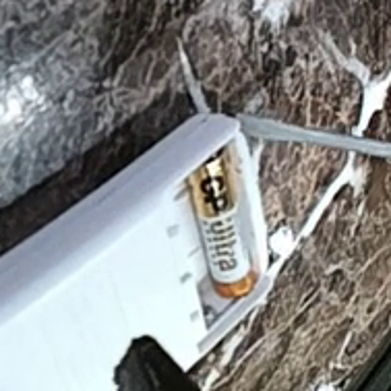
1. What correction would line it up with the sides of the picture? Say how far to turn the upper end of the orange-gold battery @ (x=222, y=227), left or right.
Turn it 13 deg right
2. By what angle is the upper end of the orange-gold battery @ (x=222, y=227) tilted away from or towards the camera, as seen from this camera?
38 deg towards
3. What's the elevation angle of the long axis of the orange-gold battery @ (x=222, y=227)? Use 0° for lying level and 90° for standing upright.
0 deg
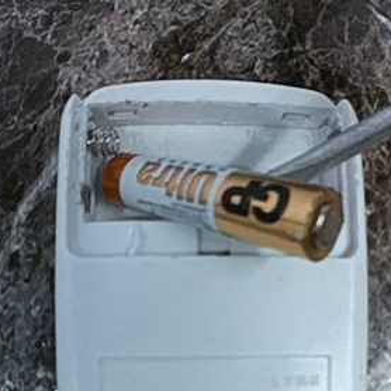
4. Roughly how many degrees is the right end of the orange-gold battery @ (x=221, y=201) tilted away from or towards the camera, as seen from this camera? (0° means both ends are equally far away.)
35 deg towards
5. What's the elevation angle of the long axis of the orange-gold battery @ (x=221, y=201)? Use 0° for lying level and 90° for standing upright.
29 deg
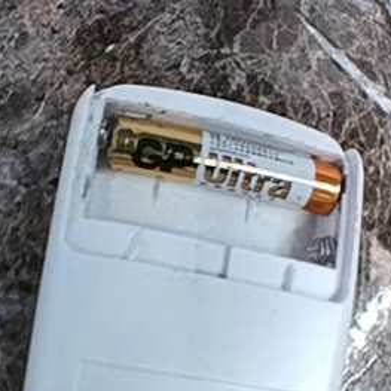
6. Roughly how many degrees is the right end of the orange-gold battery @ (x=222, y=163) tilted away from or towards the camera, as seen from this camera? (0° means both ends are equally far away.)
12 deg away
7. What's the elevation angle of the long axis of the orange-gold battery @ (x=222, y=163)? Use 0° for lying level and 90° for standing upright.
2 deg
